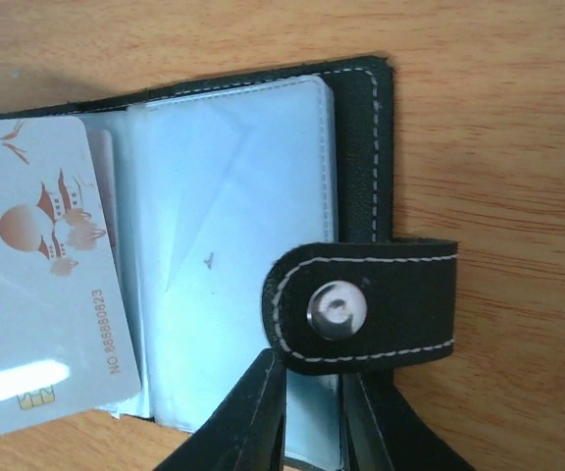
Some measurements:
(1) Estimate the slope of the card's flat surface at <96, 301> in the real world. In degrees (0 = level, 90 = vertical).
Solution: 34 deg
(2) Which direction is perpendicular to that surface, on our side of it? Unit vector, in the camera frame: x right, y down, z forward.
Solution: x=0.12, y=0.06, z=-0.99
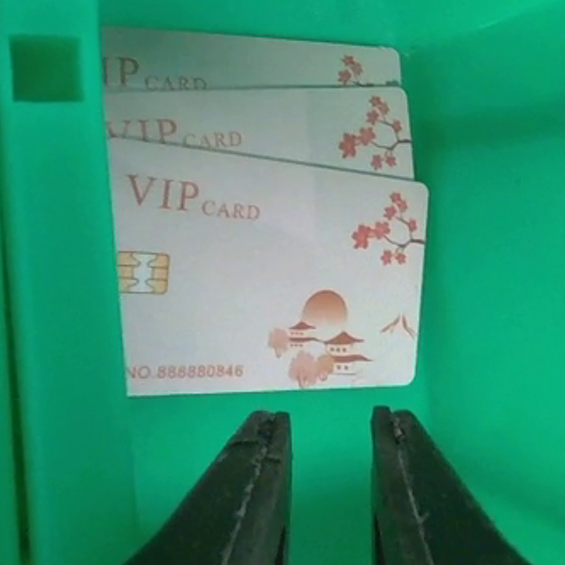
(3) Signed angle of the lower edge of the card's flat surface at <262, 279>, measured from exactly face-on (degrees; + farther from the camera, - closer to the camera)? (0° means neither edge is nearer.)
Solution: 5
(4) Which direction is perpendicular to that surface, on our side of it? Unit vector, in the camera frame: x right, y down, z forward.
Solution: x=0.42, y=0.09, z=-0.90
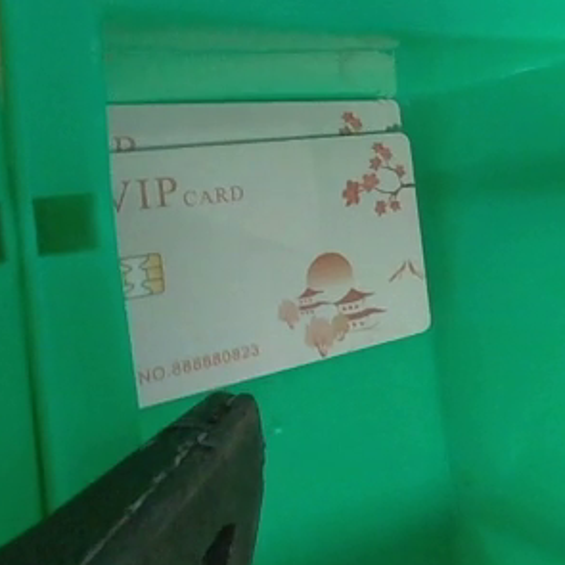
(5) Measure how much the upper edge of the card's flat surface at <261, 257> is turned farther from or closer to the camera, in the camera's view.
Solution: 1 deg closer to the camera
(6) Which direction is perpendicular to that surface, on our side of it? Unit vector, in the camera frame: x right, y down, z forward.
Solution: x=0.40, y=0.04, z=-0.91
